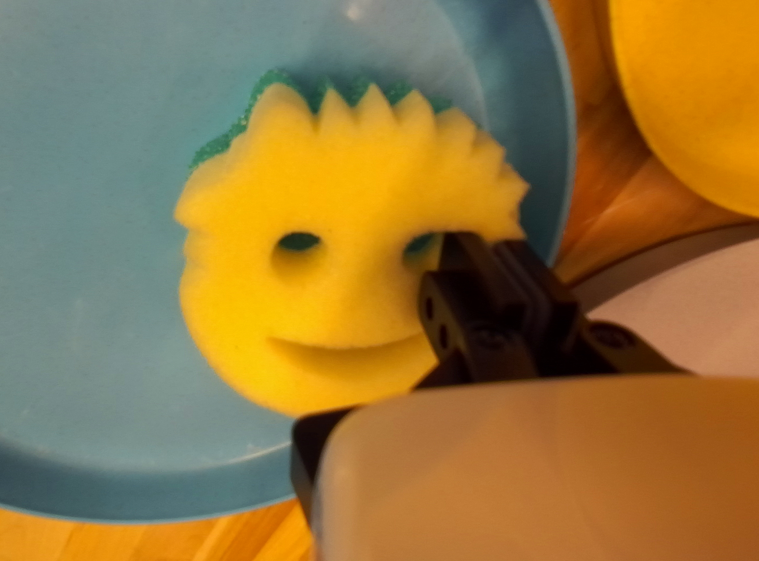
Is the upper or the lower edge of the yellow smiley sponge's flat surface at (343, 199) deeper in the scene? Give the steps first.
Normal (right, down, forward): x=0.28, y=0.48, z=-0.83
Result: The lower edge

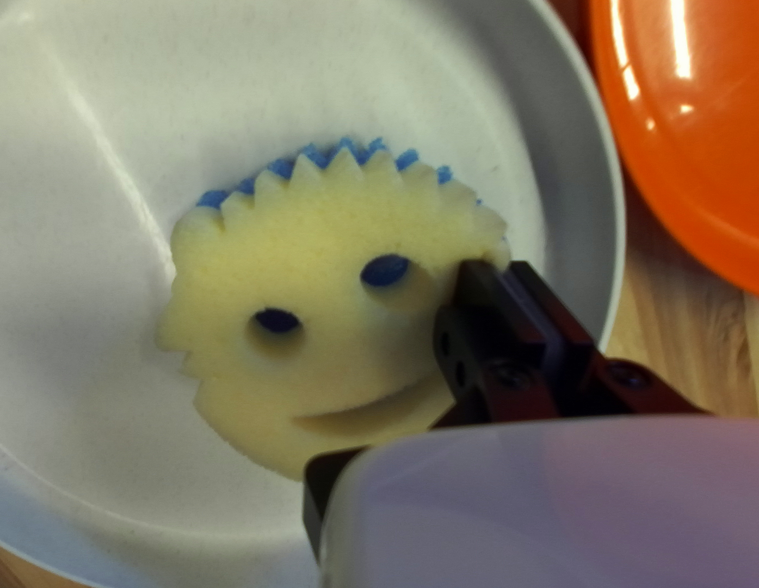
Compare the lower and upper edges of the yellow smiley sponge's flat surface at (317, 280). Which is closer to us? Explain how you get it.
Normal (right, down, forward): x=0.09, y=0.43, z=-0.90
Result: The upper edge

